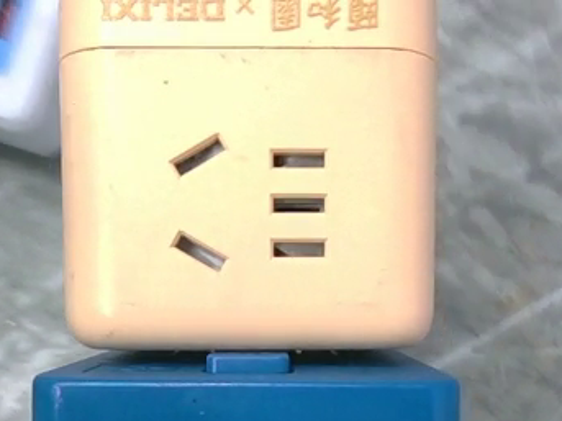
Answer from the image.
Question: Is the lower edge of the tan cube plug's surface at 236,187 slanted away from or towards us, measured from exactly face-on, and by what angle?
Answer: towards us by 11°

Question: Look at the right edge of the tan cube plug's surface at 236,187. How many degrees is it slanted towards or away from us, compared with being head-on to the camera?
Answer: towards us by 4°

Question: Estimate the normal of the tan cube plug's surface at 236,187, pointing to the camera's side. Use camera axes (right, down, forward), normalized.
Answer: x=0.00, y=-0.16, z=-0.99

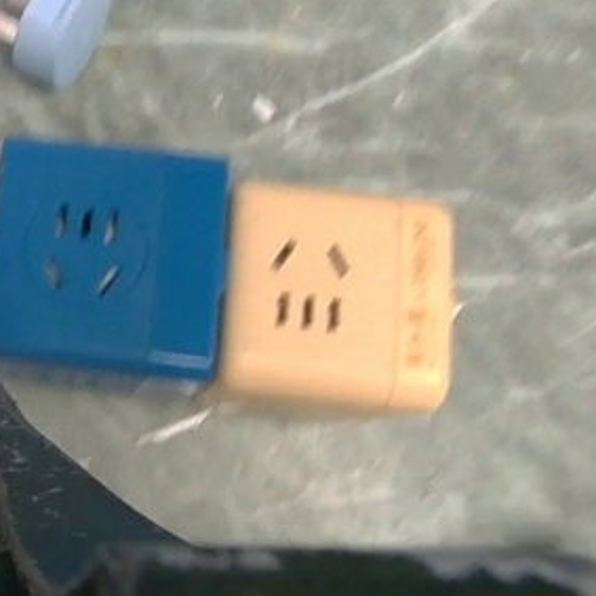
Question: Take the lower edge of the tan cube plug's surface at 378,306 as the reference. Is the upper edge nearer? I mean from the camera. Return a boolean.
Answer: false

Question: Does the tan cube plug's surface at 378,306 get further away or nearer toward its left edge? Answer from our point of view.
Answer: nearer

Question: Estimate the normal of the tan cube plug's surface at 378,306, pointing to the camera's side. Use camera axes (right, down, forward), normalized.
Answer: x=0.29, y=-0.17, z=-0.94

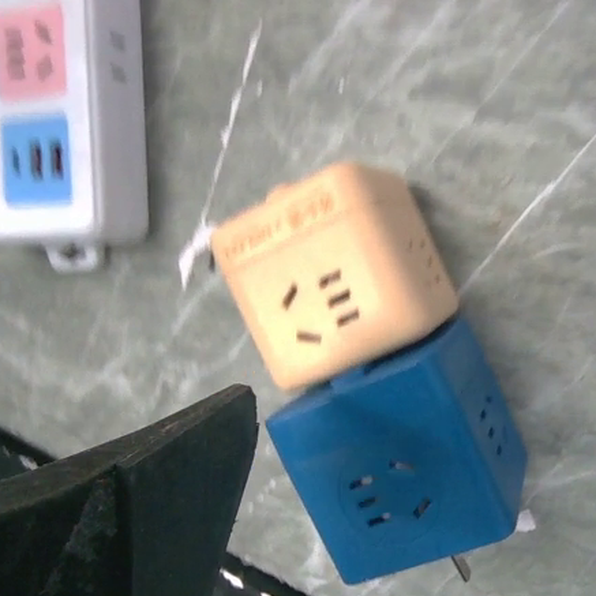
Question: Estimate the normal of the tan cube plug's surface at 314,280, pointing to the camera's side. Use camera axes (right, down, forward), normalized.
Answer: x=-0.41, y=0.13, z=-0.90

